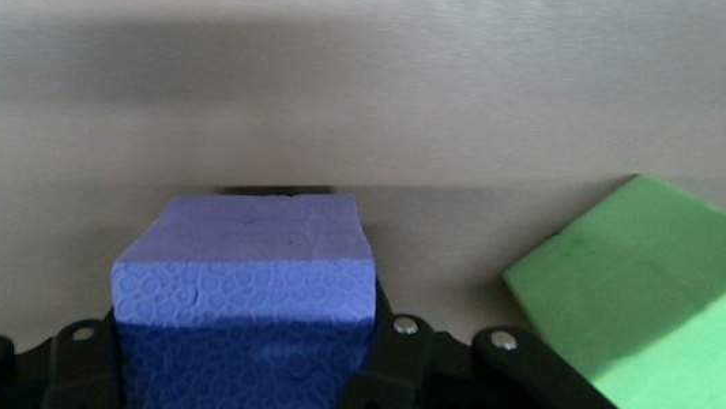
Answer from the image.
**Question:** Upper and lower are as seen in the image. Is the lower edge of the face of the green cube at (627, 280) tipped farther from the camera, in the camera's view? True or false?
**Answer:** false

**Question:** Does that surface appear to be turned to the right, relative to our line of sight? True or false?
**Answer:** false

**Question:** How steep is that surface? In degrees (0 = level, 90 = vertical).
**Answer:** 88 degrees

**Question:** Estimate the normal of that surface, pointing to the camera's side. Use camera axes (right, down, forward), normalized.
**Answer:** [-0.61, -0.75, -0.26]

